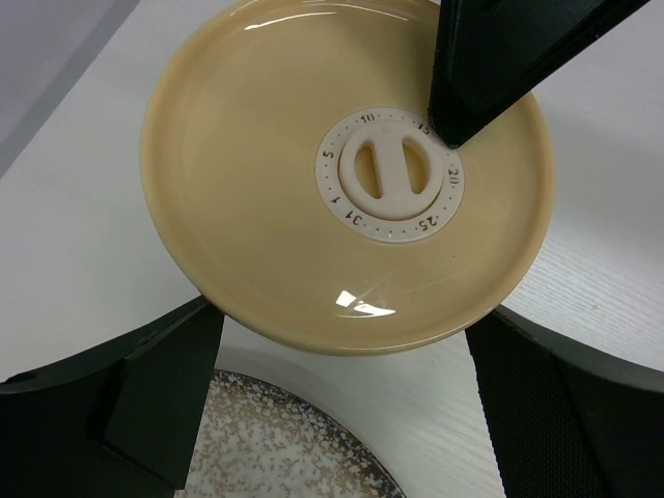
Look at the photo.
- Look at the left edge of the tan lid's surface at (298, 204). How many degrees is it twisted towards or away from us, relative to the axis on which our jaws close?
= 4 degrees towards us
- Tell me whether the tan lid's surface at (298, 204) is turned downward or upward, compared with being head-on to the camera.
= upward
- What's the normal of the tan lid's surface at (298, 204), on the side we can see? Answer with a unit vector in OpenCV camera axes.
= [0.03, -0.28, -0.96]
